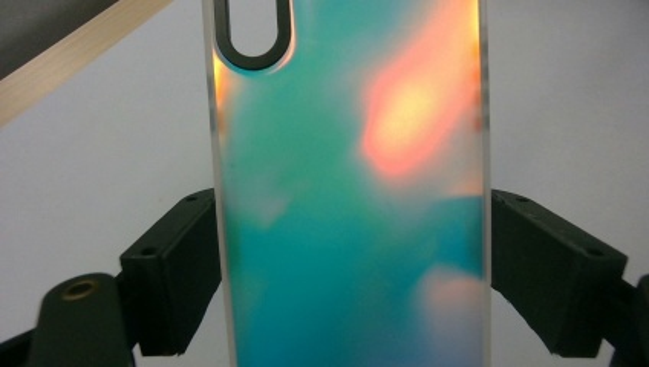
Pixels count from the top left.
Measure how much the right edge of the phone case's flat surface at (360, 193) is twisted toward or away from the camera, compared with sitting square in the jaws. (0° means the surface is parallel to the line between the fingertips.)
0 degrees
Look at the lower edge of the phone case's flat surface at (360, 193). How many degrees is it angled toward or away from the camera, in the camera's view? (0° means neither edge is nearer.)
7 degrees away
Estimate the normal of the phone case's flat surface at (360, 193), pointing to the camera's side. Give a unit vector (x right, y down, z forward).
[0.00, 0.08, -1.00]
